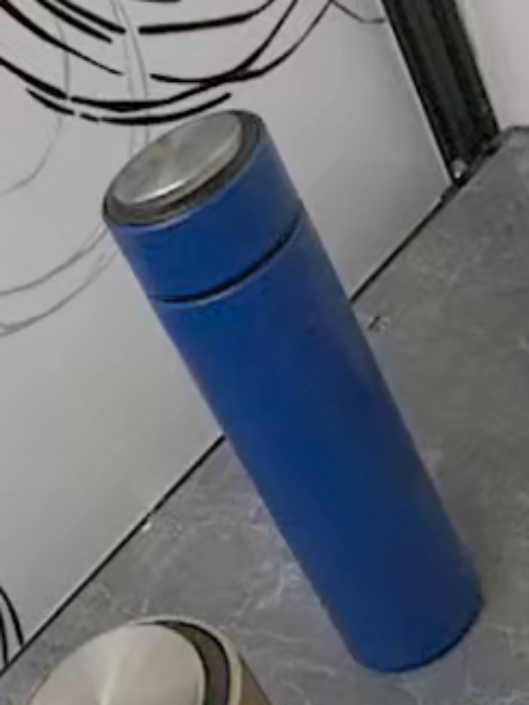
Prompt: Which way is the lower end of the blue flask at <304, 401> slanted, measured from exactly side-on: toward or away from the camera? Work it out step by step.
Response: Ends: lower <436, 655>; upper <163, 134>
Axis, upper to lower (right, down, forward): [0.43, 0.75, 0.51]
Result: away

